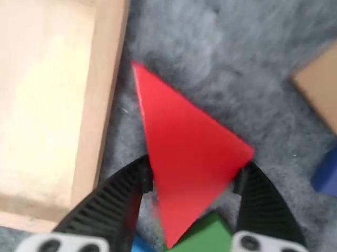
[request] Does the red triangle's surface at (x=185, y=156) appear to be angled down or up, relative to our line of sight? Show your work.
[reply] Normal (right, down, forward): x=0.02, y=0.36, z=-0.93
Result: Down.
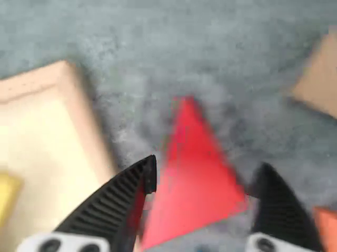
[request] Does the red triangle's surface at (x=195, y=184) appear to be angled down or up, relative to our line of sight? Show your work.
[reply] Normal (right, down, forward): x=-0.16, y=0.19, z=-0.97
Result: Down.
